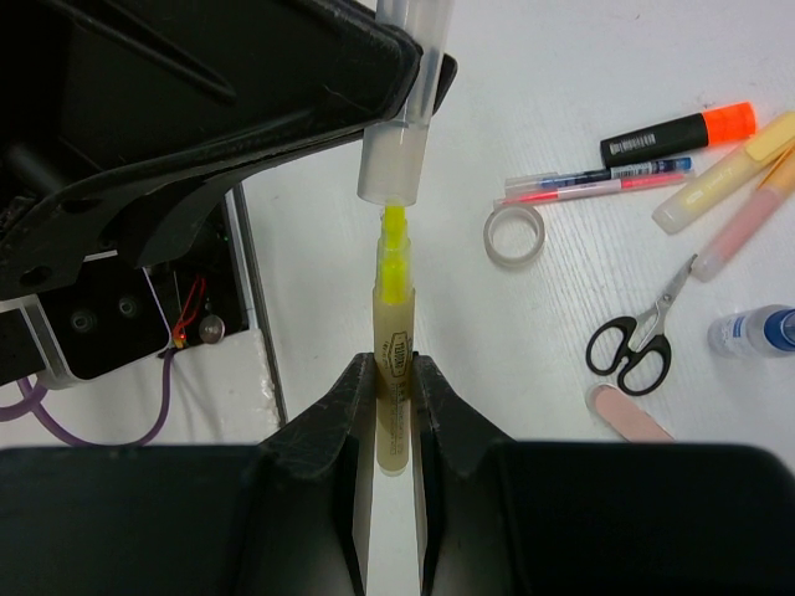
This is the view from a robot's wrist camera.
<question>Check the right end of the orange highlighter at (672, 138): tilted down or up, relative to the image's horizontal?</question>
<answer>Up</answer>
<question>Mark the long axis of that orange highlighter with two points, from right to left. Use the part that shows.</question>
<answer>(756, 116) and (601, 156)</answer>
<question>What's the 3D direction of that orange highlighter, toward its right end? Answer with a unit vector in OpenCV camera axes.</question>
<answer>(0.93, -0.18, -0.31)</answer>
